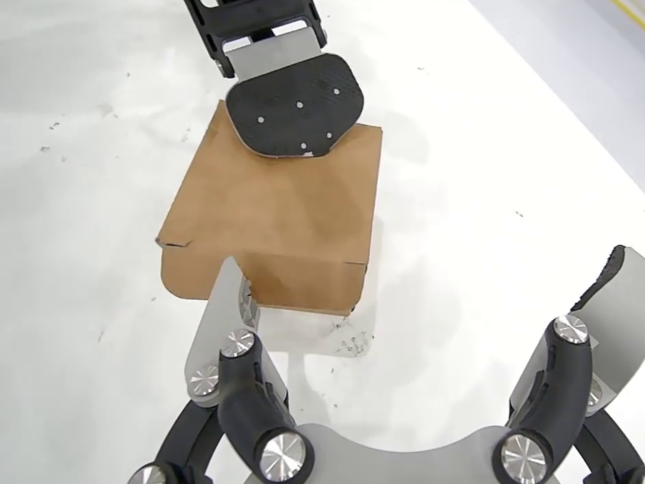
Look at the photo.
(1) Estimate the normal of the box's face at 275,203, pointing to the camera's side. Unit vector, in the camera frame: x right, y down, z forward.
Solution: [-0.04, -0.43, -0.90]
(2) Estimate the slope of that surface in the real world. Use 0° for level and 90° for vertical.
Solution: 0°
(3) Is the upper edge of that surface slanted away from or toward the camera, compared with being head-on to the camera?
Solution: away
